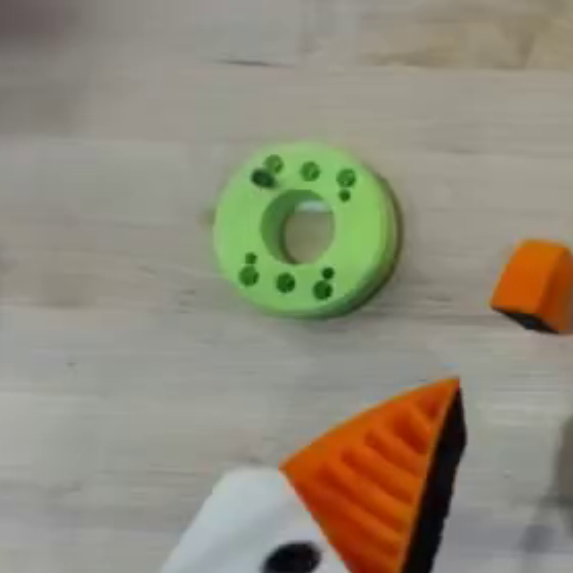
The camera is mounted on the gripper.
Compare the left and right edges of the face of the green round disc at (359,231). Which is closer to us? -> right
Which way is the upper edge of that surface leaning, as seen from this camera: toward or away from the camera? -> away
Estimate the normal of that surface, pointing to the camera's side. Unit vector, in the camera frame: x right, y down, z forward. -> x=-0.44, y=-0.14, z=-0.89
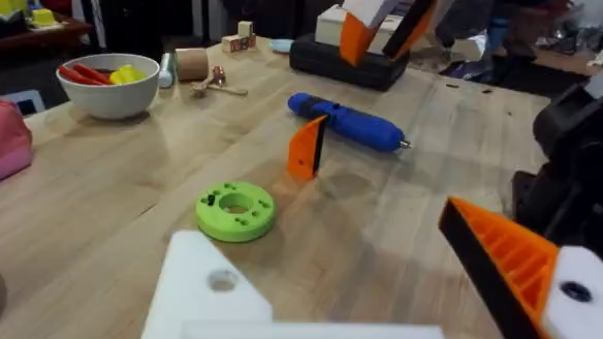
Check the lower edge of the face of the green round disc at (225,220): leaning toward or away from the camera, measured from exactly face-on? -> toward
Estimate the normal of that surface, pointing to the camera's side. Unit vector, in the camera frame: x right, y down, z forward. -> x=0.12, y=-0.83, z=-0.55
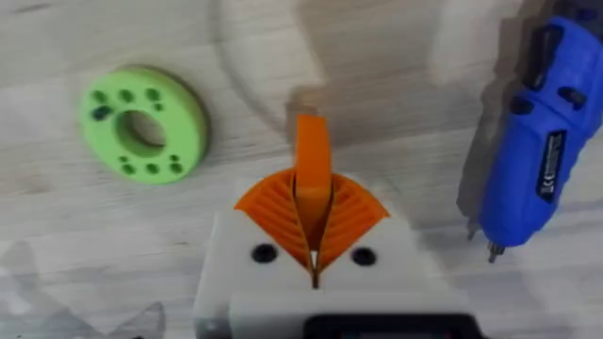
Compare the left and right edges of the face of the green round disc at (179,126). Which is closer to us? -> right
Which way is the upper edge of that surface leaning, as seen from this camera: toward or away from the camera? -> toward
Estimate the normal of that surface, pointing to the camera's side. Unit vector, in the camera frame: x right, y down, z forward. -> x=-0.08, y=0.52, z=-0.85
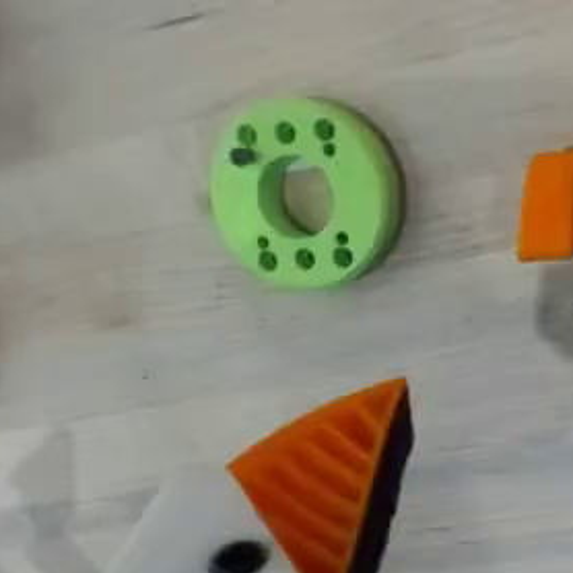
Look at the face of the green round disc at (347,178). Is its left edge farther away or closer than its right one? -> farther away
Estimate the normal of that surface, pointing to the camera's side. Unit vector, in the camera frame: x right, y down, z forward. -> x=-0.50, y=0.16, z=-0.85
